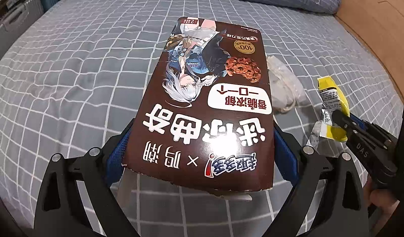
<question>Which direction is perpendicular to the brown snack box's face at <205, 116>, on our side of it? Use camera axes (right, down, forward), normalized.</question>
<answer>x=0.04, y=-0.36, z=-0.93</answer>
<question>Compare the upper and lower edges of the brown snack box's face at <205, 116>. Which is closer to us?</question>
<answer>Lower.</answer>
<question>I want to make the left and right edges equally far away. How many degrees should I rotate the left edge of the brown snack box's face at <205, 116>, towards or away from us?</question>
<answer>Turn it 4 degrees away from us.</answer>
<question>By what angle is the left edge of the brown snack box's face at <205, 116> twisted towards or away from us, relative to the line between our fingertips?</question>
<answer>1 degree towards.</answer>
